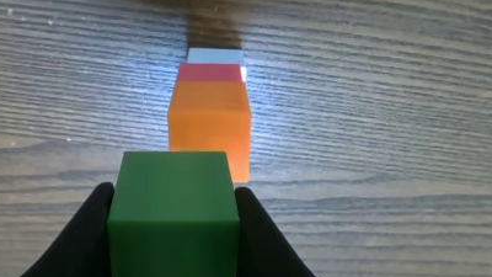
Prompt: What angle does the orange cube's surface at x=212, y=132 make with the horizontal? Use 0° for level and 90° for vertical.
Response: 1°.

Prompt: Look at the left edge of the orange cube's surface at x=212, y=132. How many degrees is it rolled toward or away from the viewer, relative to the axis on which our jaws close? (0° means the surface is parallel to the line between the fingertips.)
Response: 4° away from the viewer.

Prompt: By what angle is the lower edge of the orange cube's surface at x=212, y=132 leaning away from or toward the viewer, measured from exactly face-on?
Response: 27° away from the viewer.

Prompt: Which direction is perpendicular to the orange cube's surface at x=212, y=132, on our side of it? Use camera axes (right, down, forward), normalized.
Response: (0.07, 0.46, -0.89)

